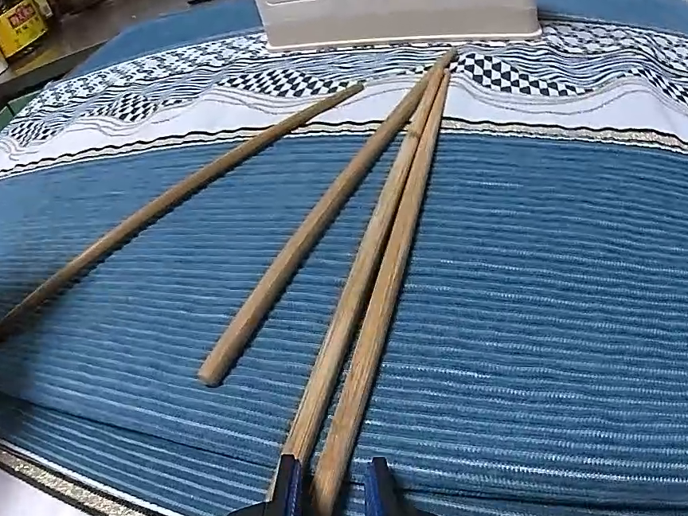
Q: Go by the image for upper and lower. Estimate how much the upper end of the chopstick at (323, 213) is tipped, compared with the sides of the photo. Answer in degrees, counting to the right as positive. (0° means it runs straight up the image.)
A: 37
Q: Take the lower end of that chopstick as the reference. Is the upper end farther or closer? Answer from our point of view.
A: Farther.
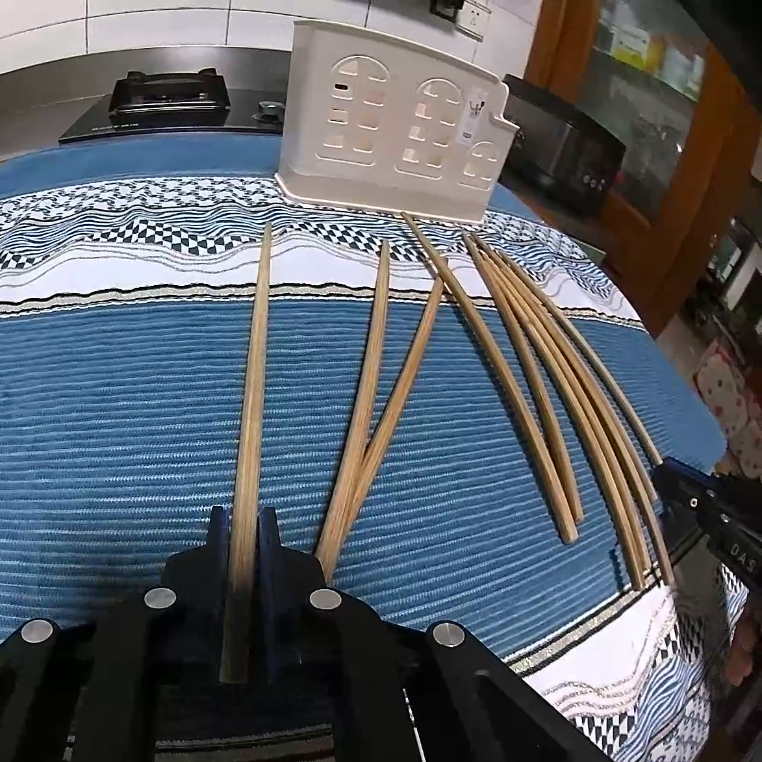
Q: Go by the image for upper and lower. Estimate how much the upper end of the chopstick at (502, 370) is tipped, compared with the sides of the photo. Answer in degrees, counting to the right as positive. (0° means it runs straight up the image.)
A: -27
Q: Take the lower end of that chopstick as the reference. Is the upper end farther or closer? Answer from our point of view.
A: Farther.
